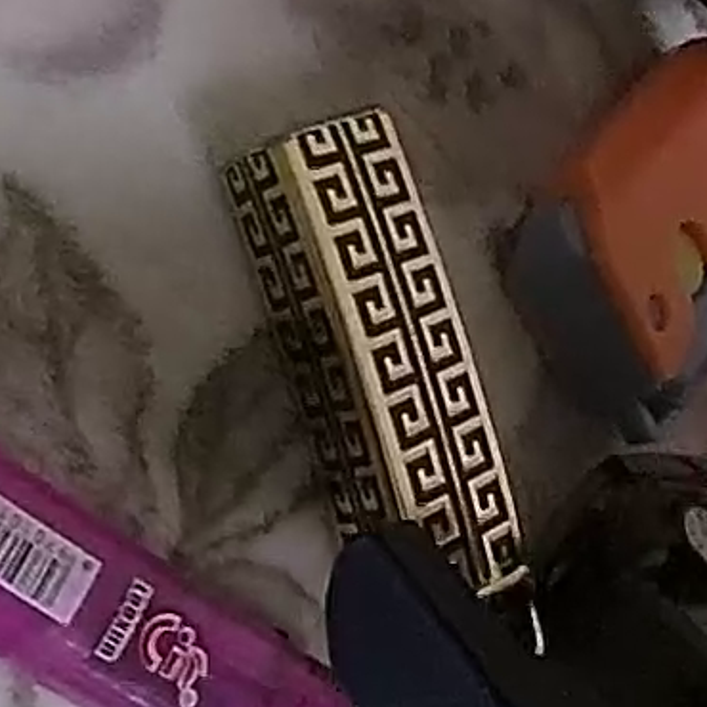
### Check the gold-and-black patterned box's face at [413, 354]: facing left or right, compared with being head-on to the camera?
Right

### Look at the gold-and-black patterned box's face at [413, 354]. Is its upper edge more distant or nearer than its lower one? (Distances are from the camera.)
More distant

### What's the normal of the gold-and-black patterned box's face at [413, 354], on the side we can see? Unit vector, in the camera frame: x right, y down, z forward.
[0.58, -0.16, -0.80]

